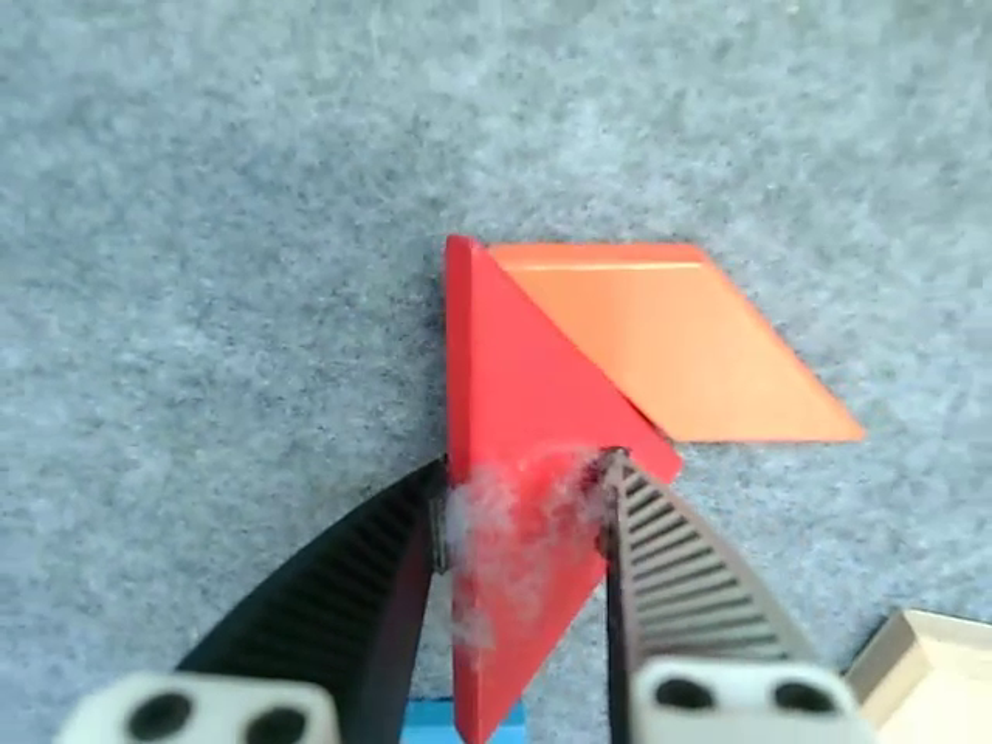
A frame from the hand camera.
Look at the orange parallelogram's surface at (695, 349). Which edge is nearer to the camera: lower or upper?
the upper edge
